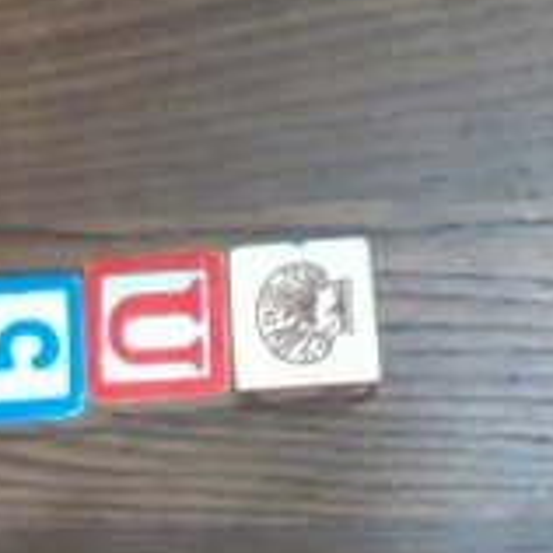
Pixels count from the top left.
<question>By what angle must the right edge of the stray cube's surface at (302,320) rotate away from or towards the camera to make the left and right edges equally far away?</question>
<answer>Turn it away from the camera by 3°.</answer>
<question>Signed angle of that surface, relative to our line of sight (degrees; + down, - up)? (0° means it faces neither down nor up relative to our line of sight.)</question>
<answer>-8</answer>
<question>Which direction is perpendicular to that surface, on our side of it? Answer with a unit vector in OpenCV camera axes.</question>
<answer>[-0.07, -0.17, -0.98]</answer>
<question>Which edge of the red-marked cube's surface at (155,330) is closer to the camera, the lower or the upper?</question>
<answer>Lower.</answer>
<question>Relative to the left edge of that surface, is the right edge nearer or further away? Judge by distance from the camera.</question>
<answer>Nearer.</answer>
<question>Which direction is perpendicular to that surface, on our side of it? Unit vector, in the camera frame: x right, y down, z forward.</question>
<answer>[-0.08, -0.19, -0.98]</answer>
